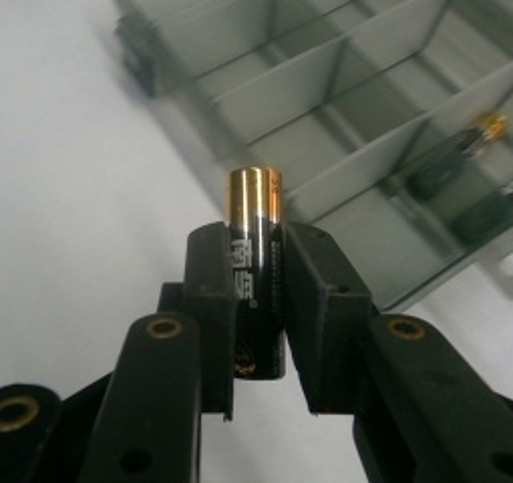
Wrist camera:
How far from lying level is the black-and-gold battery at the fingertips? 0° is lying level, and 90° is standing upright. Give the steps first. Ends: upper column 255, row 167; lower column 264, row 379
Axis, lower to upper (right, down, forward): [-0.04, -0.99, 0.10]
Up: [0.05, -0.38, -0.93]
Result: 16°
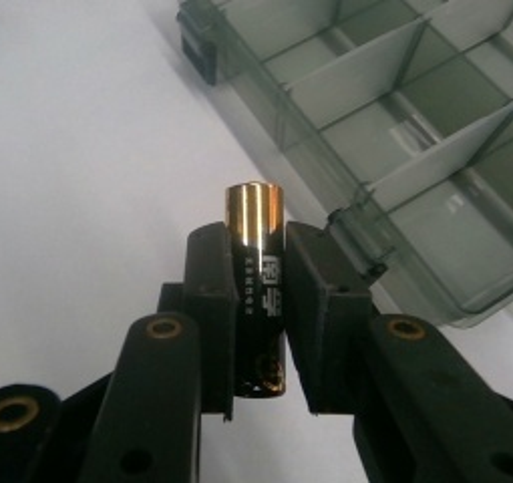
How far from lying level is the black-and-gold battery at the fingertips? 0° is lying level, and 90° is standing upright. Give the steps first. Ends: upper column 254, row 183; lower column 262, row 397
Axis, lower to upper (right, down, forward): [-0.03, -0.98, 0.22]
Up: [0.00, -0.35, -0.94]
Result: 8°
